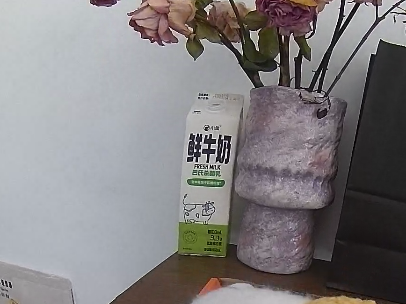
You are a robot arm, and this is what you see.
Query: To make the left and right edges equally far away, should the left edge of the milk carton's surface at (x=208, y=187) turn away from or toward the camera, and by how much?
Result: Turn it toward the camera by 9 degrees
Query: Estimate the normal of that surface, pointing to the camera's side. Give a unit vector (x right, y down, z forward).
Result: x=-0.17, y=0.05, z=-0.98
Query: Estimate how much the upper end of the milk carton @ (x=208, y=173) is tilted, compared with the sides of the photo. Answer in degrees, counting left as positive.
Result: -6
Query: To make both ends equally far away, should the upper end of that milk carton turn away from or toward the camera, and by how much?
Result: Turn it away from the camera by 7 degrees
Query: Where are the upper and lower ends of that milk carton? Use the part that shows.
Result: (x=219, y=92) and (x=202, y=255)
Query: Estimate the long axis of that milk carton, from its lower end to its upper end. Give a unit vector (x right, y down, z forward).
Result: x=0.08, y=-1.00, z=-0.06
